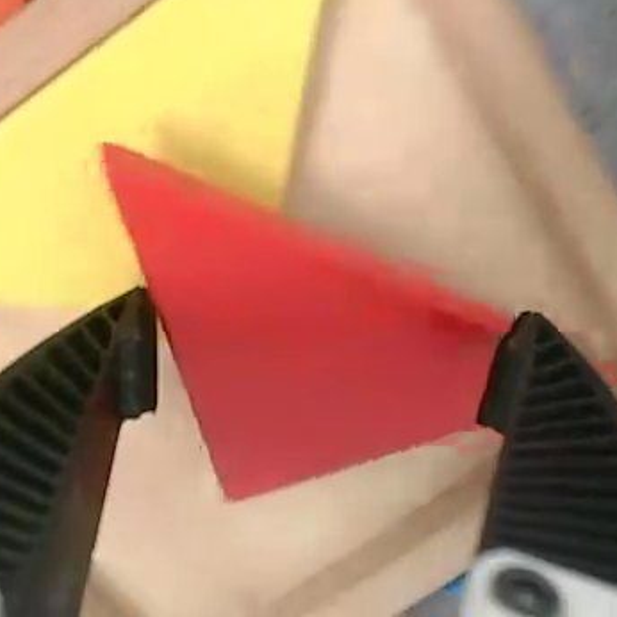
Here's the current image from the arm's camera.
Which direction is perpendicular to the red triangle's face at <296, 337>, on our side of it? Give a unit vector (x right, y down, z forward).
x=0.08, y=0.52, z=-0.85
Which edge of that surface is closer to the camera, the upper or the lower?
The upper edge
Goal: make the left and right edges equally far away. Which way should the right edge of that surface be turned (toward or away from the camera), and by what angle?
Turn it 4 degrees toward the camera
